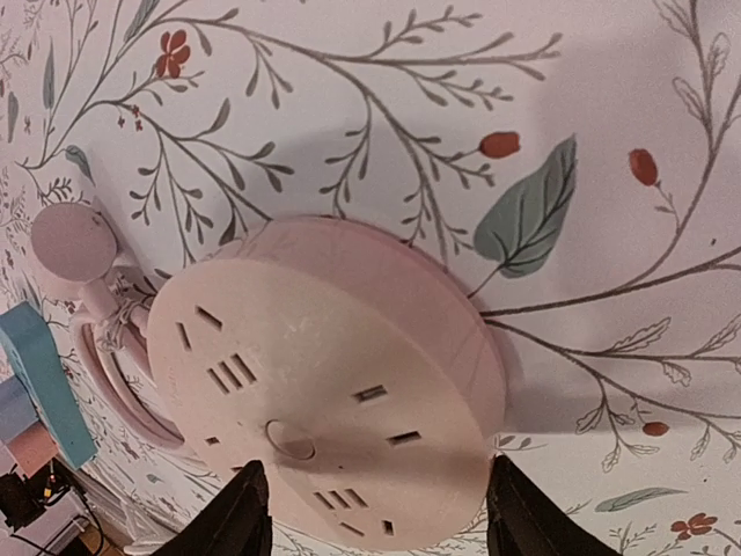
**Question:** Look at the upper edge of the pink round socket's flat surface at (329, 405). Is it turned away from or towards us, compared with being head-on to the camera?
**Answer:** towards us

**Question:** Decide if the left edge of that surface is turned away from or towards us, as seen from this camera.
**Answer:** away from us

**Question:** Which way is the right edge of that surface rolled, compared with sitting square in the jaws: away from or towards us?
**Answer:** towards us

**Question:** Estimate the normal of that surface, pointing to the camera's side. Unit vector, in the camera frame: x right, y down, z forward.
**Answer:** x=-0.33, y=0.37, z=-0.87

